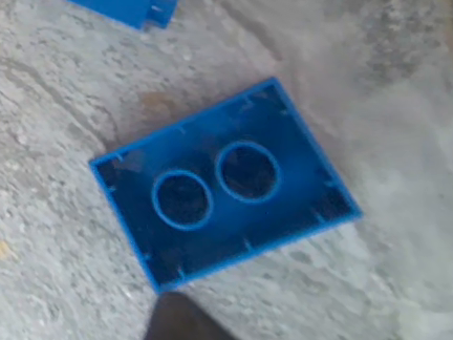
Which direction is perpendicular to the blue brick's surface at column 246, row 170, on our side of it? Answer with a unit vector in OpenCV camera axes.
(-0.03, 0.04, -1.00)
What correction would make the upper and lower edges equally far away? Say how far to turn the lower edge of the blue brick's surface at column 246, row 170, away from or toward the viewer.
turn it 2° toward the viewer
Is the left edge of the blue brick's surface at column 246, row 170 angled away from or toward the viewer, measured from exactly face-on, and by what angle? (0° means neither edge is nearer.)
1° away from the viewer
